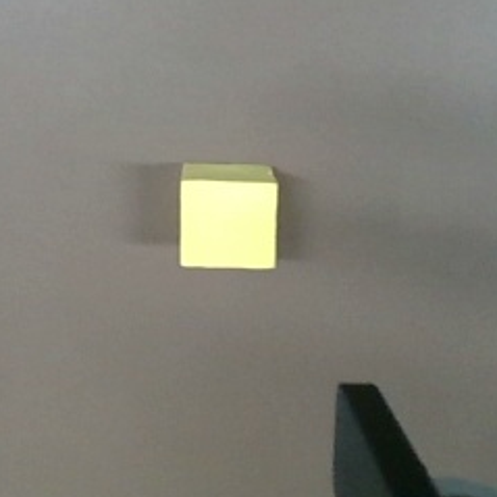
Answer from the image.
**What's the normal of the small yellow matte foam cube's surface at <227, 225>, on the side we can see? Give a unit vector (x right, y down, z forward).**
(0.05, 0.30, -0.95)

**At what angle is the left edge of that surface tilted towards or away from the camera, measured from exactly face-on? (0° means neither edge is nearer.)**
2 degrees towards.

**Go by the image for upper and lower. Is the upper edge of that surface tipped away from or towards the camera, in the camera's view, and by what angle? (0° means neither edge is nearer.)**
16 degrees towards.

